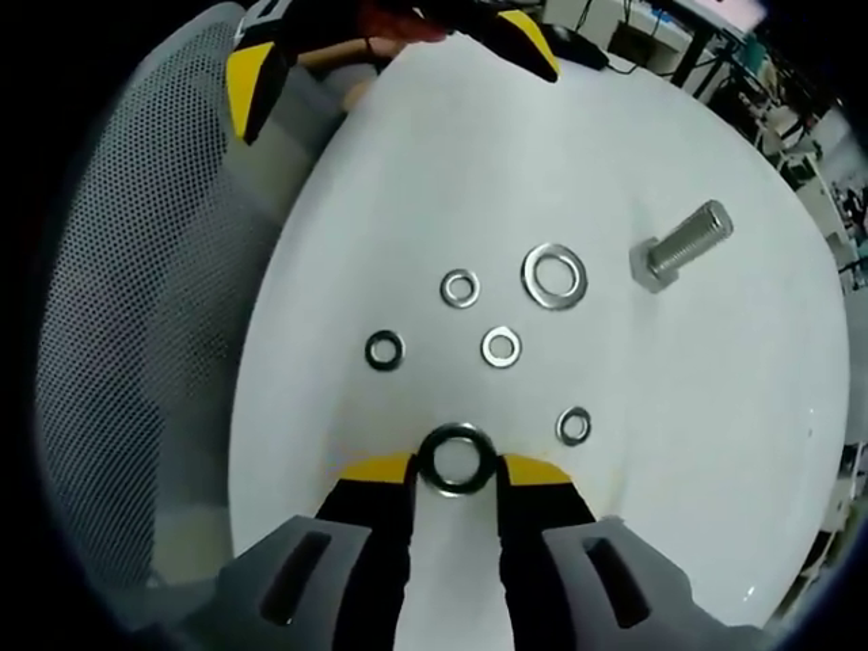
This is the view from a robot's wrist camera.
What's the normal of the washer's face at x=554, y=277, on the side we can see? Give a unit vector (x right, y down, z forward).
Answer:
[-0.05, -0.23, -0.97]
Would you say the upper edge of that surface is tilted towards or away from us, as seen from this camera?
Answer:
away
